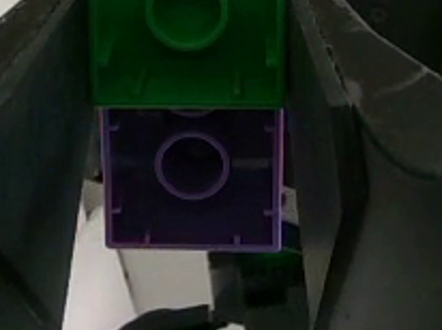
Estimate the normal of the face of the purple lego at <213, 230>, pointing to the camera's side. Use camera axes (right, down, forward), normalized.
[0.01, 0.43, -0.90]
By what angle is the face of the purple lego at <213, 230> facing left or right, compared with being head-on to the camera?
0 degrees
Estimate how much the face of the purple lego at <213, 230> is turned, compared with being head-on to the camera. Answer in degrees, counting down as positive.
29
